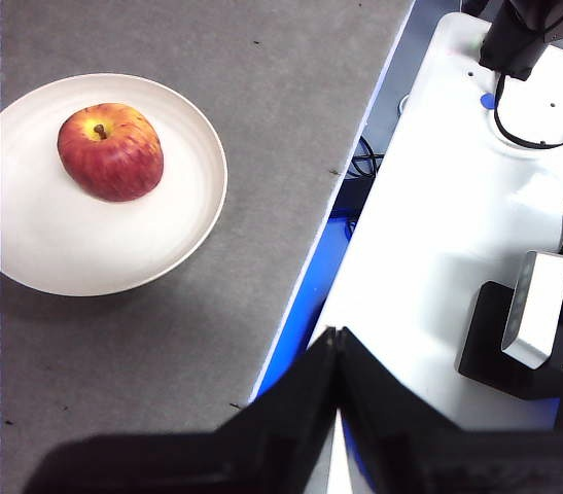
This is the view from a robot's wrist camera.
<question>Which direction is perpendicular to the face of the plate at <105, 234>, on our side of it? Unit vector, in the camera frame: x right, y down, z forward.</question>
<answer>[0.05, -0.34, -0.94]</answer>
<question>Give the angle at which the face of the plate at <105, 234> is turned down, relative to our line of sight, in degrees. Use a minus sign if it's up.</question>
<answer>-22</answer>
